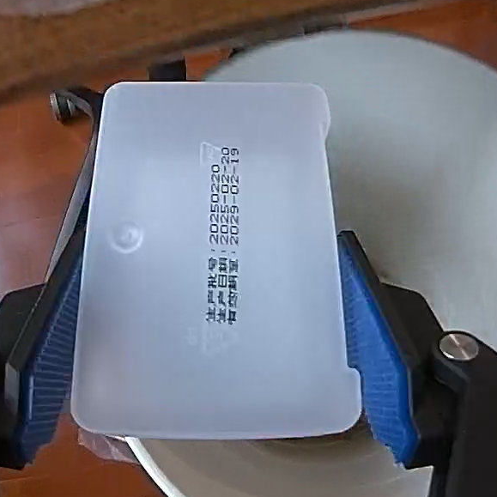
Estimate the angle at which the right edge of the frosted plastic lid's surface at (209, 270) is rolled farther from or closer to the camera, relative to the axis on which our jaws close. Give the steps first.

Normal (right, down, forward): x=0.06, y=-0.33, z=-0.94
Line between the fingertips: x=1.00, y=-0.01, z=0.09
Result: 1° closer to the camera.

